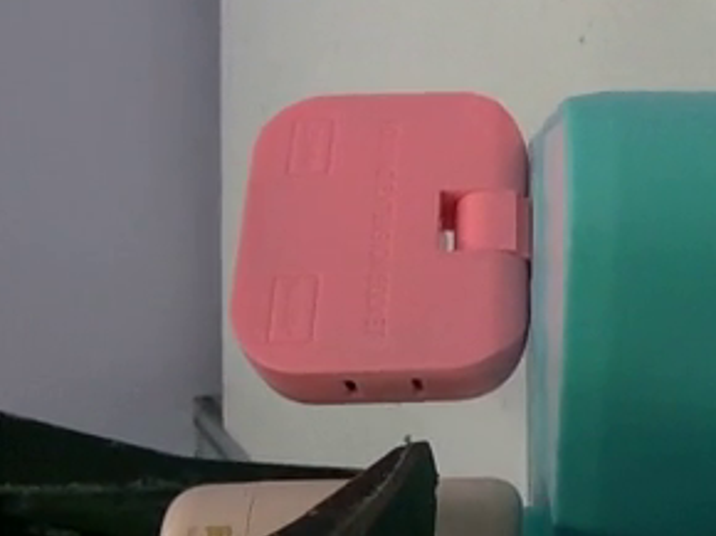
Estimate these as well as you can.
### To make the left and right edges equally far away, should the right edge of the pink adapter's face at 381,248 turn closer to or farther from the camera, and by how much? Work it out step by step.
Normal (right, down, forward): (-0.29, -0.47, -0.83)
Result: turn it 18° farther from the camera

